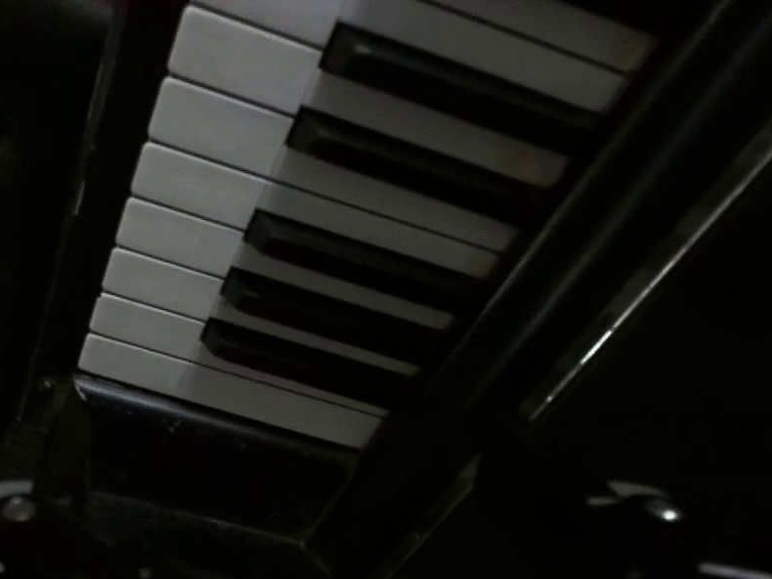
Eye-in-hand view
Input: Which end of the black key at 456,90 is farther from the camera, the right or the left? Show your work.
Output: Ends: right 594,142; left 328,42
Axis, left to right (right, down, forward): (0.86, 0.30, 0.42)
Result: right
